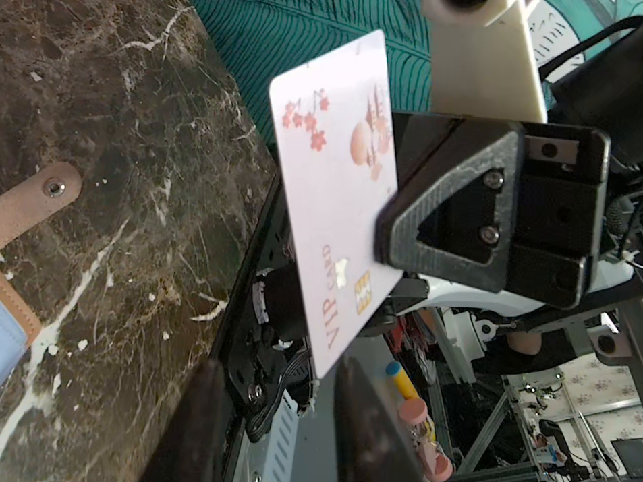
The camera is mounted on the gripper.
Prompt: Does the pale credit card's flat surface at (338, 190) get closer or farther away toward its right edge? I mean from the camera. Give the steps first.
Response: Normal (right, down, forward): (0.79, 0.25, -0.56)
Result: farther away

